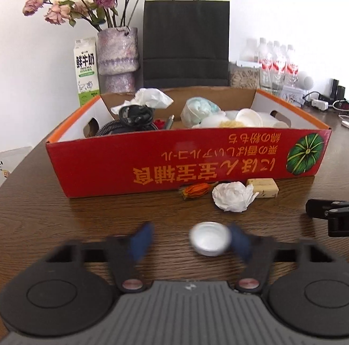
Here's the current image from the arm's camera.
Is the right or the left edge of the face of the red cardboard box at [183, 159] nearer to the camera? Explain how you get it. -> Normal (right, down, forward): x=0.10, y=0.59, z=-0.80
Result: Left.
